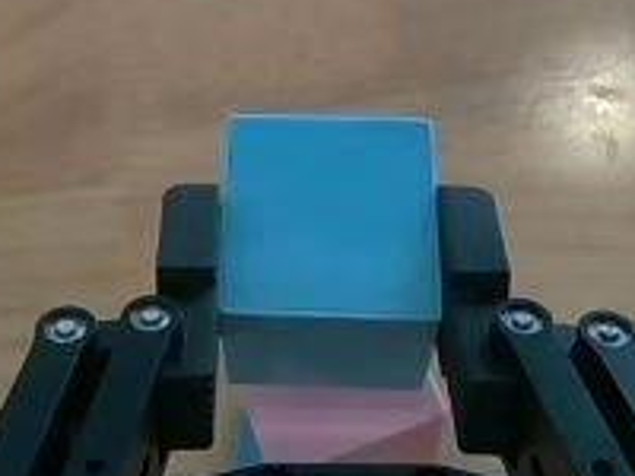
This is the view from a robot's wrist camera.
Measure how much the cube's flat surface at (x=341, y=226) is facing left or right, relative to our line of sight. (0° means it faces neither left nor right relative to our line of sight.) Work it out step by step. Normal (right, down, forward): (-0.02, -0.43, -0.90)
Result: 0°.
